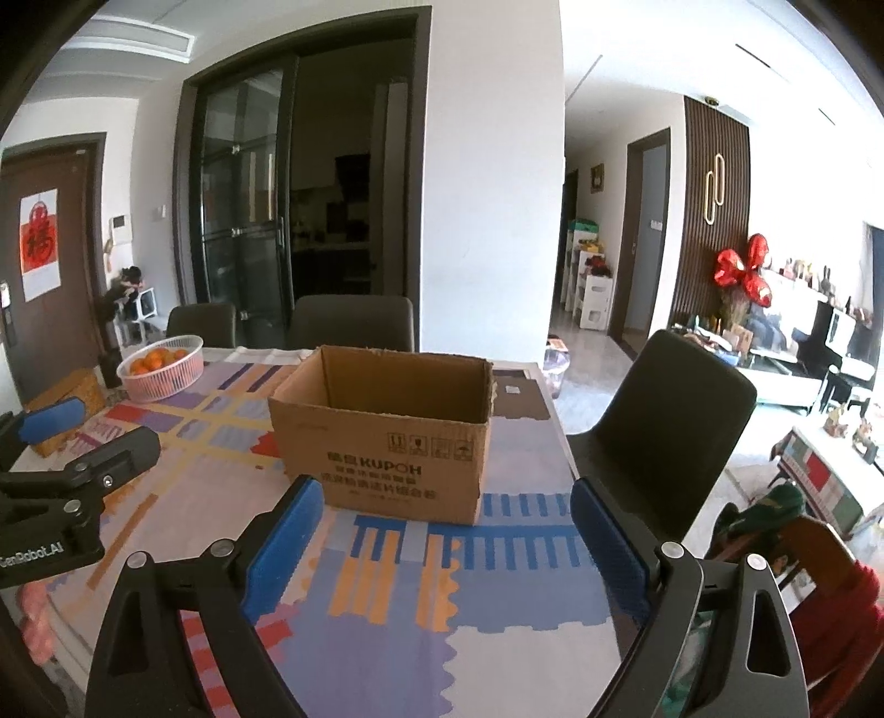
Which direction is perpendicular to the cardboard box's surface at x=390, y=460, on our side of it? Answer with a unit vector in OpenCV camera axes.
(-0.15, 0.42, -0.90)
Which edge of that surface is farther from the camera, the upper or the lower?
Lower.
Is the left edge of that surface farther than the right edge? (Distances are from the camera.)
Yes.
